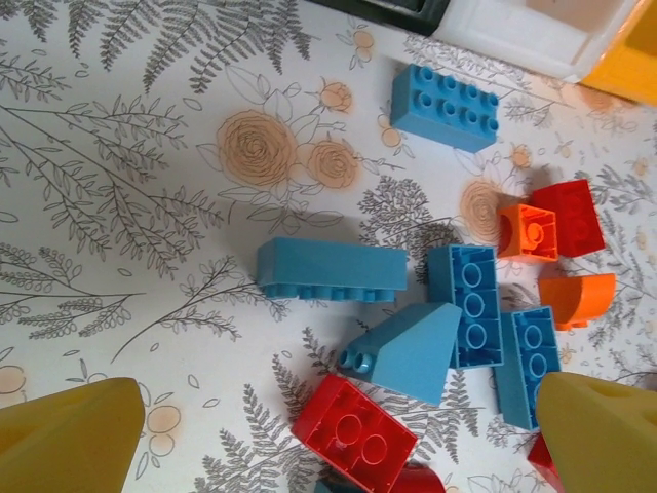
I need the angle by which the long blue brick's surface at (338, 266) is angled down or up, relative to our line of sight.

6 degrees up

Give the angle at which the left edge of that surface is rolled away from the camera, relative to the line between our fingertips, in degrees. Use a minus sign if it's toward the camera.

-24

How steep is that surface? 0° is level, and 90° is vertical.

1 degree

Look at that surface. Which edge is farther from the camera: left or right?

right

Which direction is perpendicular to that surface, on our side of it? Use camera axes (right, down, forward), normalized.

x=0.38, y=-0.14, z=-0.91

